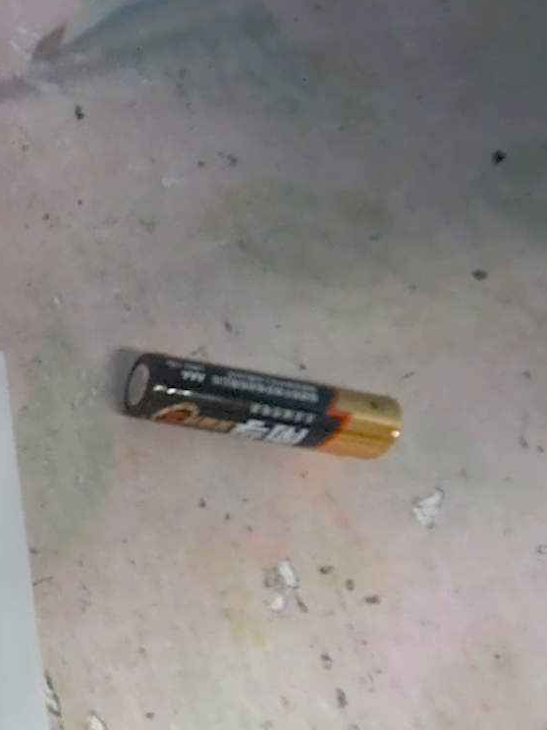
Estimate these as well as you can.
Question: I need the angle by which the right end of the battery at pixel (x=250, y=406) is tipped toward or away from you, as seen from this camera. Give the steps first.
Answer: Ends: right (x=398, y=437); left (x=125, y=381)
Axis, left to right (right, down, forward): x=0.85, y=0.23, z=0.48
Result: 29 degrees away from me

